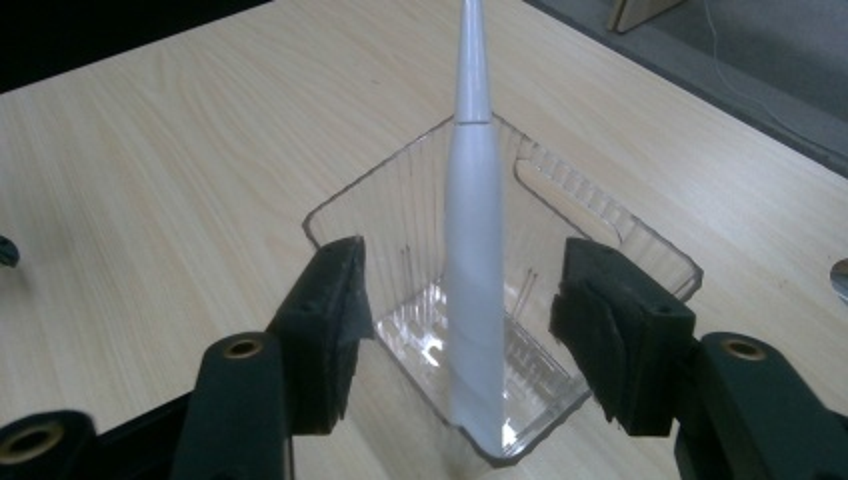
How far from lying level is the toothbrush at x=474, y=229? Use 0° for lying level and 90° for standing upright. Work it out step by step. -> Ends: upper x=470, y=0; lower x=477, y=454
Axis, lower to upper (right, down, forward): [-0.03, -1.00, -0.09]
Up: [0.00, -0.56, -0.83]
Result: 39°
